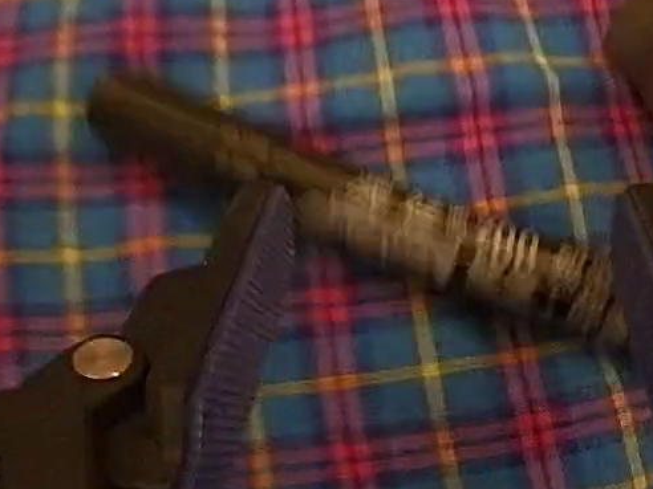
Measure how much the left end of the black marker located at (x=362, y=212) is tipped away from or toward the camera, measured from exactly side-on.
away from the camera by 6°
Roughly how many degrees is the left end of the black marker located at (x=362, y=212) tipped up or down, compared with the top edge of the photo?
up by 23°
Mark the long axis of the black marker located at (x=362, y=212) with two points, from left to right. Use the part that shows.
(x=96, y=85) and (x=636, y=320)
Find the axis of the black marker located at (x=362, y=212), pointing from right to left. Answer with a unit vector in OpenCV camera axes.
(-0.91, -0.41, 0.12)
